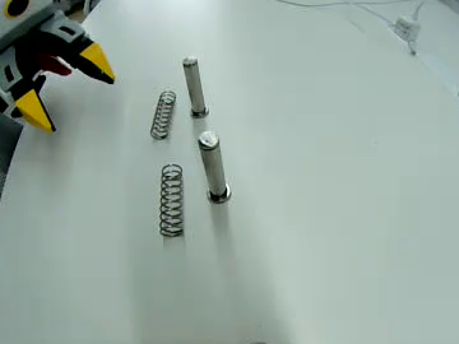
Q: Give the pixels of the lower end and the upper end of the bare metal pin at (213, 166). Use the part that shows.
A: (221, 202) and (206, 130)
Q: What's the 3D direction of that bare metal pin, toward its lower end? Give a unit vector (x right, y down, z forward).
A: (0.08, 0.58, 0.81)
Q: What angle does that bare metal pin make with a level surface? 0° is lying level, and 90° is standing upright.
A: 90°
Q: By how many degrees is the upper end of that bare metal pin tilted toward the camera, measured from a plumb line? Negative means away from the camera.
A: 0
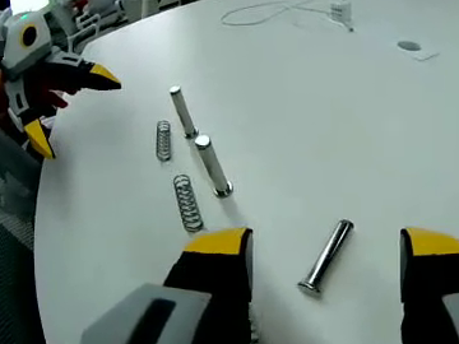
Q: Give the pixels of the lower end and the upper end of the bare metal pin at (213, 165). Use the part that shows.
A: (227, 195) and (200, 135)
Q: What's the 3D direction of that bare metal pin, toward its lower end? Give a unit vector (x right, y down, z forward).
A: (0.25, 0.63, 0.73)
